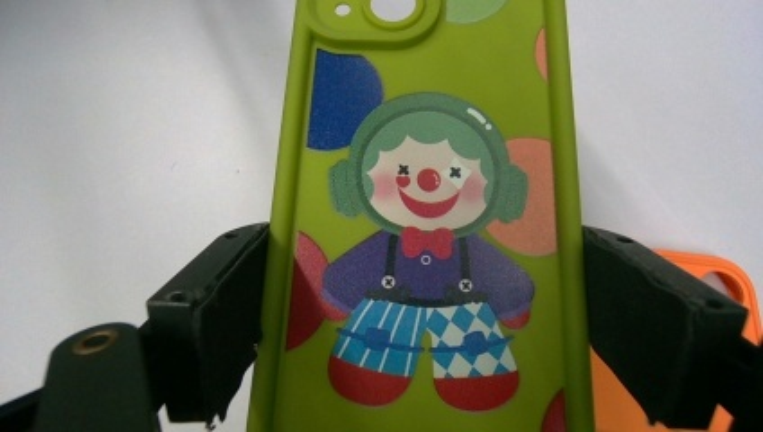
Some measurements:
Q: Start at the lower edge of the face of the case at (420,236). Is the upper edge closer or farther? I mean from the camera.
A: farther
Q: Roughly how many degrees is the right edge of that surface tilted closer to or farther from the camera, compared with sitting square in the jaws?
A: 3° closer to the camera
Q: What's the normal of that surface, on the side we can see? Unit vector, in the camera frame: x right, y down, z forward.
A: x=-0.04, y=-0.23, z=-0.97
